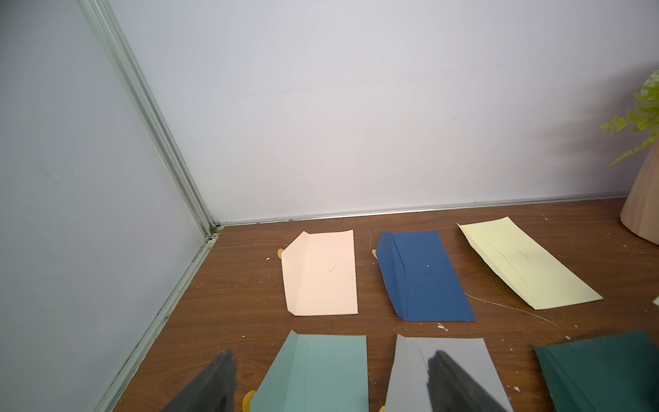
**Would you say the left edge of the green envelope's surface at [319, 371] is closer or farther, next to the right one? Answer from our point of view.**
farther

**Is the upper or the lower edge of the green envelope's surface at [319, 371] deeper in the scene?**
upper

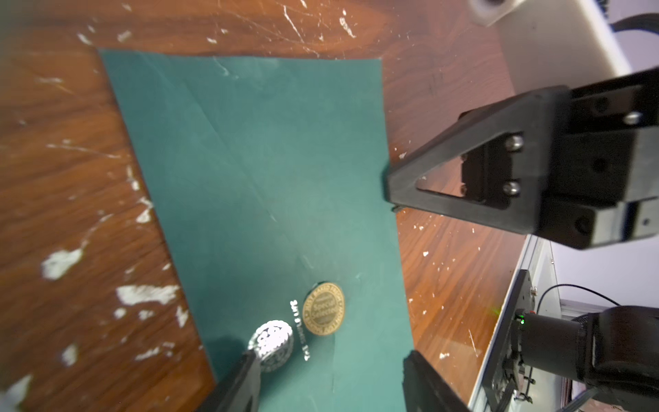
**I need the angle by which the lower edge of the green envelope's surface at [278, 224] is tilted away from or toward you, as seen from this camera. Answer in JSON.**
{"direction": "toward", "degrees": 2}

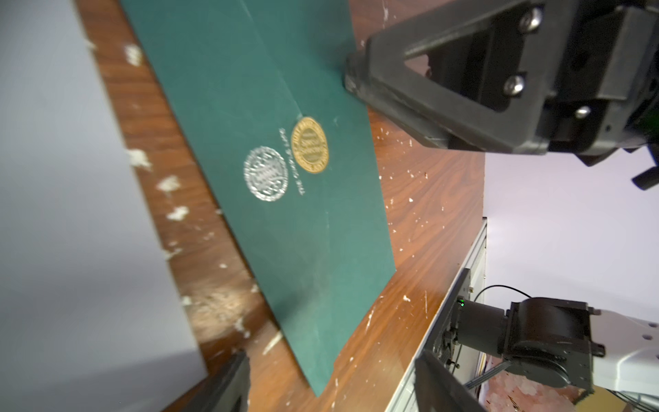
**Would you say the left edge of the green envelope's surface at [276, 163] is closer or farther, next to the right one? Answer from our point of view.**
closer

